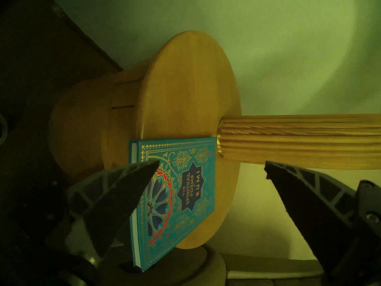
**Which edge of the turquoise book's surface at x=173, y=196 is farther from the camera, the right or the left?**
right

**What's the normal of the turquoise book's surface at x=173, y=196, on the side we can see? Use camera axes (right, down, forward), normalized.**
x=0.84, y=0.06, z=-0.54

